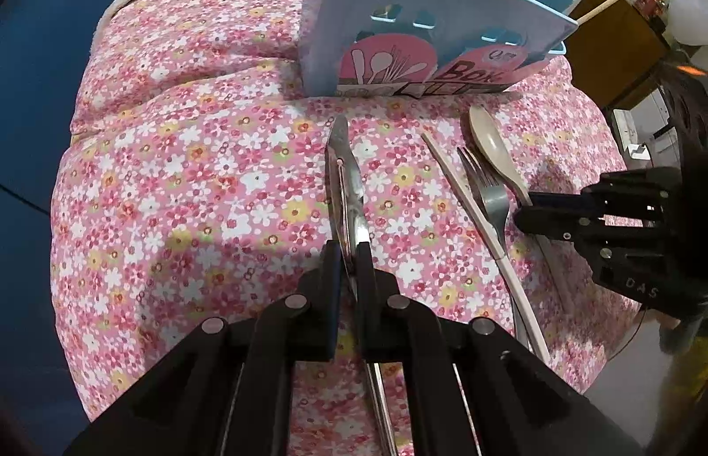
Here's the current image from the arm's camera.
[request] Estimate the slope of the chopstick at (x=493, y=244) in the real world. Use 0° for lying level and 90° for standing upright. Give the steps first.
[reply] Ends: lower (x=548, y=364); upper (x=422, y=130)
Axis, upper to lower (right, down, forward): (0.47, 0.87, -0.13)
Up: (0.20, -0.20, -0.96)
Result: 3 degrees
